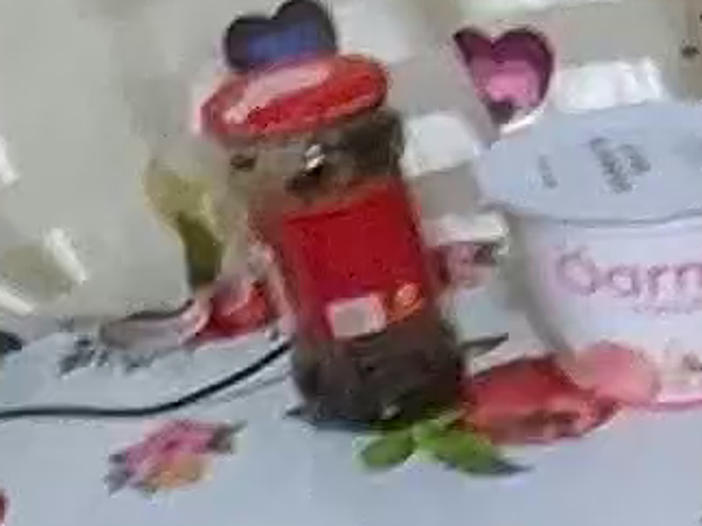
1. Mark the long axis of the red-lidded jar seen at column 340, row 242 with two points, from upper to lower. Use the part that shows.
column 285, row 60 and column 391, row 426
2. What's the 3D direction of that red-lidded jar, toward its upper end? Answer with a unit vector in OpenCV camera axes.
x=-0.23, y=-0.89, z=-0.39
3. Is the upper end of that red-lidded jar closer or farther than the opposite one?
Closer.
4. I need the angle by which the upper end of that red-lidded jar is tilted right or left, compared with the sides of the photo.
Left by 16°.
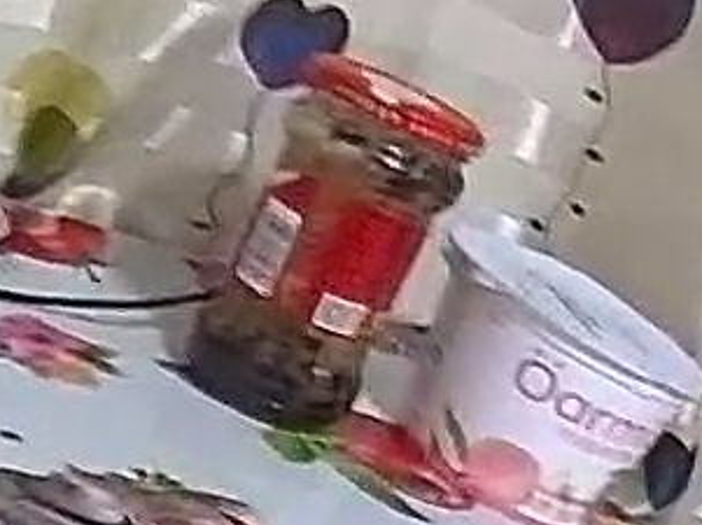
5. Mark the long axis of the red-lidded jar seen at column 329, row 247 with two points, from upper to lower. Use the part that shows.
column 407, row 83 and column 250, row 414
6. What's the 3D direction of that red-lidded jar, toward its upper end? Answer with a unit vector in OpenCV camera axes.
x=0.43, y=-0.87, z=-0.26
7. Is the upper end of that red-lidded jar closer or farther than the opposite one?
Closer.
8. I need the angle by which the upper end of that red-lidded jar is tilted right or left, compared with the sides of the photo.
Right by 25°.
